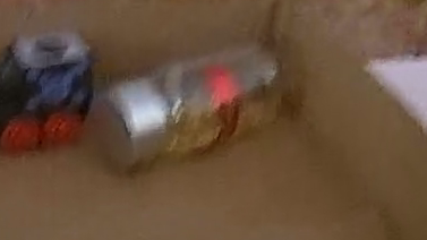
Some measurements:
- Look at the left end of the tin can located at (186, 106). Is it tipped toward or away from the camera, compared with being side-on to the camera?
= Toward the camera
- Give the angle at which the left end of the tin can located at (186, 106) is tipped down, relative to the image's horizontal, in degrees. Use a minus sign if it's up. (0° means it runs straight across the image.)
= 22
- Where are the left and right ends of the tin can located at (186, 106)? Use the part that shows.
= (92, 145) and (280, 69)
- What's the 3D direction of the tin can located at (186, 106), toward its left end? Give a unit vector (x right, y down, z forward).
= x=-0.79, y=0.33, z=-0.52
